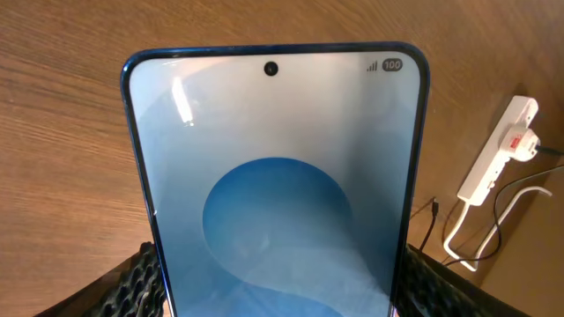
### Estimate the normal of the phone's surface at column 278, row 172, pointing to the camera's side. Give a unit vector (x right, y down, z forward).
[-0.04, 0.34, -0.94]

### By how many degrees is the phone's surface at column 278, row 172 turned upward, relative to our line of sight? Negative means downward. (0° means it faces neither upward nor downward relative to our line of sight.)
-23

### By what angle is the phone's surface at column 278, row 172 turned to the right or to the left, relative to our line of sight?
3 degrees left

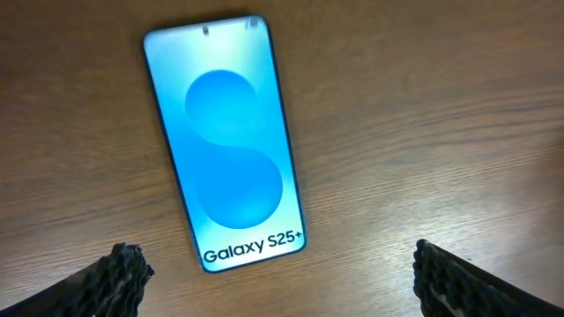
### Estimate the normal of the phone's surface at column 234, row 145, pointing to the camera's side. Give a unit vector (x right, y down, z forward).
[0.17, 0.19, -0.97]

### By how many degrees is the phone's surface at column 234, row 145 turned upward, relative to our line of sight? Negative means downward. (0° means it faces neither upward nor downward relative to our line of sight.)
-9

